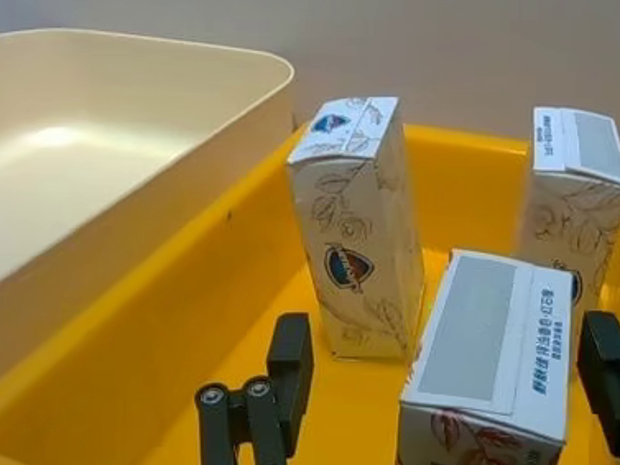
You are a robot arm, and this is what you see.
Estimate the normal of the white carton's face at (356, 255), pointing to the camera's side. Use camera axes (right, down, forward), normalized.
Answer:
(-0.22, 0.54, -0.81)
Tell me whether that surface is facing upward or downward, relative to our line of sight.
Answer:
Down
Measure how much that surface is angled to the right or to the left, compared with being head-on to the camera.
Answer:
12° left
